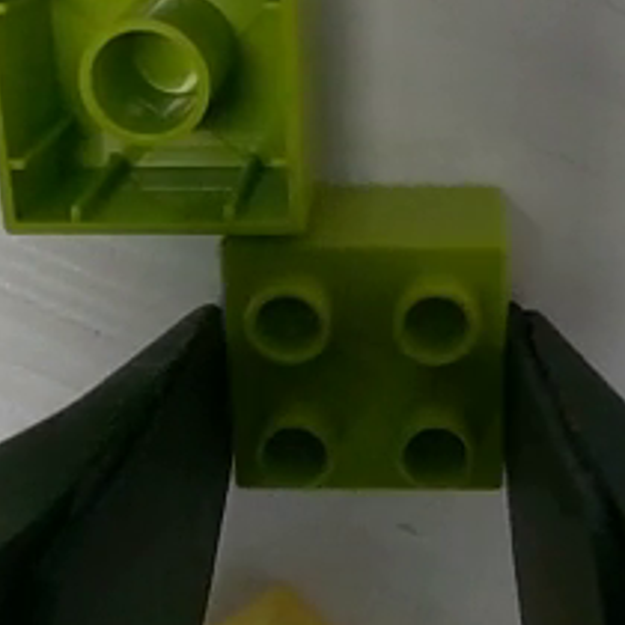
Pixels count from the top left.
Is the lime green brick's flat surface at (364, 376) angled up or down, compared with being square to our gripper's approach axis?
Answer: Up.
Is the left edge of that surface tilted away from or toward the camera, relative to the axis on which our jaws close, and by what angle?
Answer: 0°.
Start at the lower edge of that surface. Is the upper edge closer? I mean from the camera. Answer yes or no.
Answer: Yes.
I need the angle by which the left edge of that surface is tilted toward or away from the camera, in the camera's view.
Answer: 2° away.
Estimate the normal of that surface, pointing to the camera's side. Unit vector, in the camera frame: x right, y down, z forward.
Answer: (-0.08, 0.43, -0.90)
